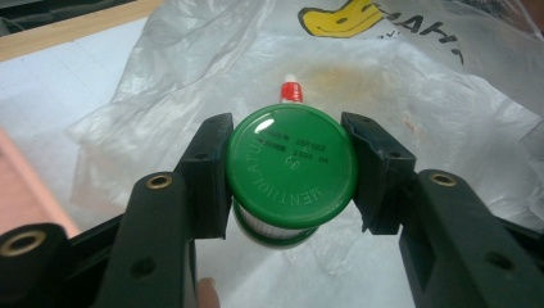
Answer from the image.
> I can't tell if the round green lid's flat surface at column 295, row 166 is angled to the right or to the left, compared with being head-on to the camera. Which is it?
right
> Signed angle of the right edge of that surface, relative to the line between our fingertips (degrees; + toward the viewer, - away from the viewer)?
-4
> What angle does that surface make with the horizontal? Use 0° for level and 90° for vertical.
15 deg
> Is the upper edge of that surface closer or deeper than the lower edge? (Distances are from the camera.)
deeper
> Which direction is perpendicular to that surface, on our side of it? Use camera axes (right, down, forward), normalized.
[0.07, -0.38, -0.92]
